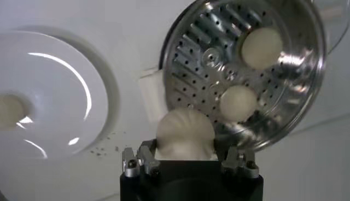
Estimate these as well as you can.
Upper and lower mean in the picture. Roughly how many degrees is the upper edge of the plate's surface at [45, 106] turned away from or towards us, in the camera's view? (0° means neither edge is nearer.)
towards by 21°
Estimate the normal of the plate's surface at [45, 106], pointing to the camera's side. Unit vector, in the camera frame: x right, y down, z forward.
x=0.14, y=0.30, z=-0.94
